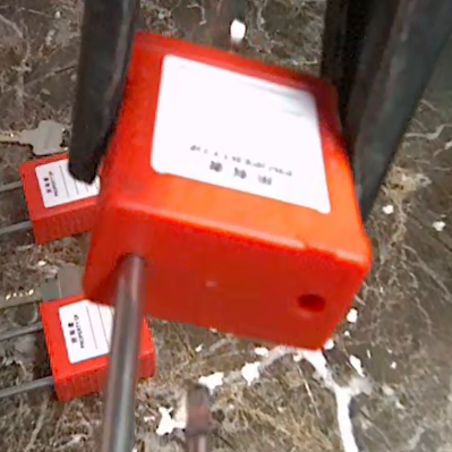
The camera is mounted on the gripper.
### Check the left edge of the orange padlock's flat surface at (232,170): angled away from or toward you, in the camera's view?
toward

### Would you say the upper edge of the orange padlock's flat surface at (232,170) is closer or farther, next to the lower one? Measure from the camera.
farther

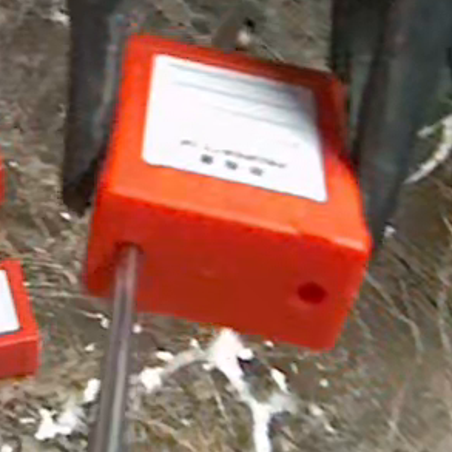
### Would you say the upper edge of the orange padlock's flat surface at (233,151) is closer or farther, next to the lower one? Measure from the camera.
farther

